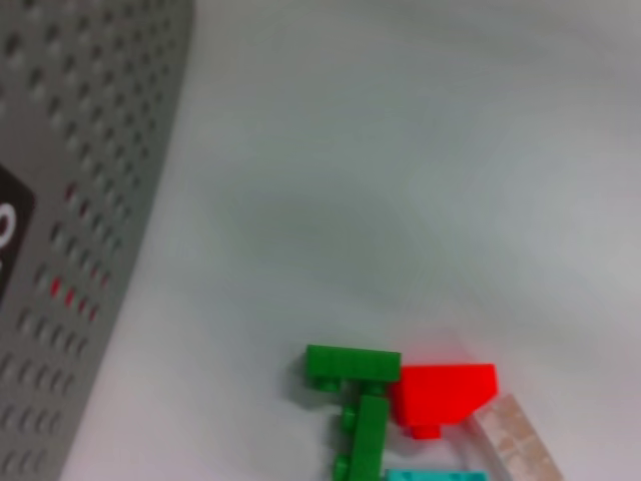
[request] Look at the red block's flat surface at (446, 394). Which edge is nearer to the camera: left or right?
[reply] Left.
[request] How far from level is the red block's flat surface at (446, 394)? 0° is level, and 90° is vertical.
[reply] 1 deg.
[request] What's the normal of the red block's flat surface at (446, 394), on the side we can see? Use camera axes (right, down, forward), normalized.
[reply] x=0.09, y=-0.30, z=-0.95
